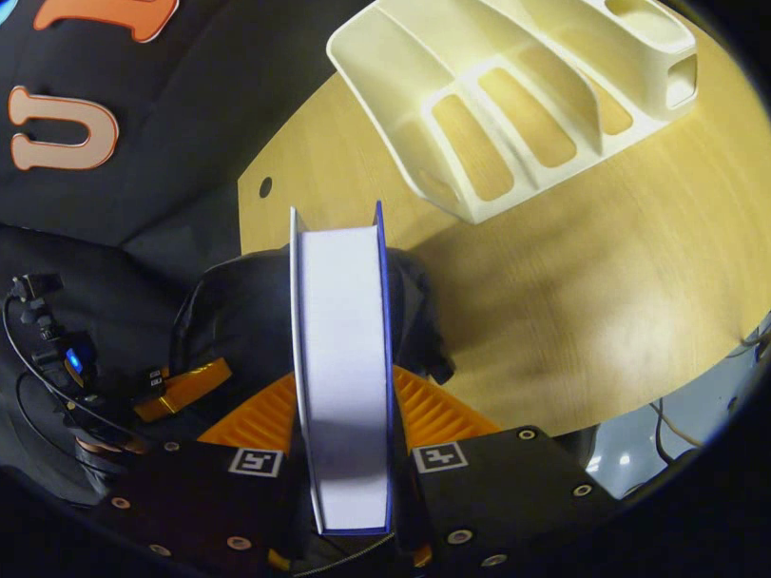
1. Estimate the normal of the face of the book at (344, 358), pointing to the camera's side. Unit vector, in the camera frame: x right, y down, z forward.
(0.09, -0.10, -0.99)
